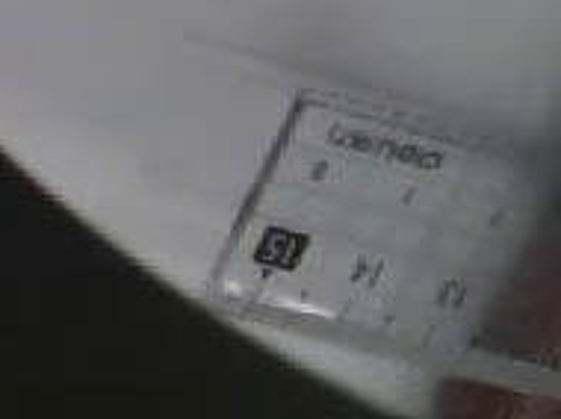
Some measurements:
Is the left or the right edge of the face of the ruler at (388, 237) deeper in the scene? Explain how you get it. Normal (right, down, forward): (0.30, 0.59, -0.75)
Result: The right edge
